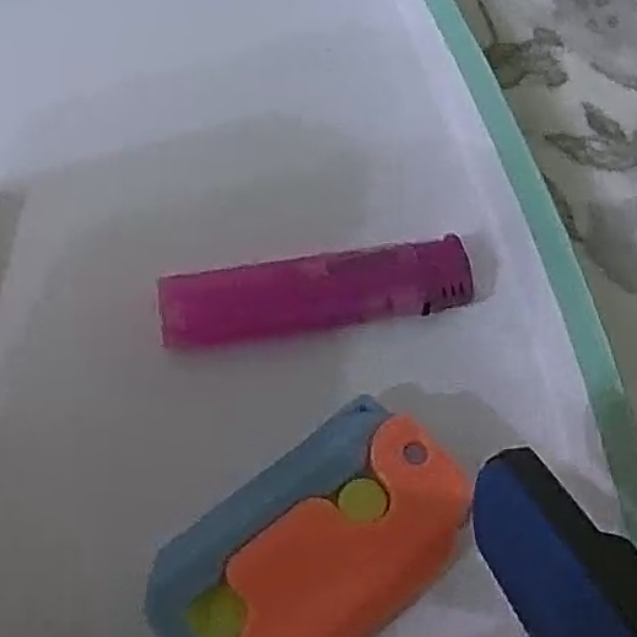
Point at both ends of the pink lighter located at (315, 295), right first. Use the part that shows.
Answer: (470, 268) and (159, 319)
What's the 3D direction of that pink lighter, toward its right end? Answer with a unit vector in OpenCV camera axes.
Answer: (0.98, -0.16, 0.16)
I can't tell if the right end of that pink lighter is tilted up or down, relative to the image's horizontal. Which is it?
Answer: Up
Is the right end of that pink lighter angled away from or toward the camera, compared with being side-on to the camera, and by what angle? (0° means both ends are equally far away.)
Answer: Away by 10 degrees
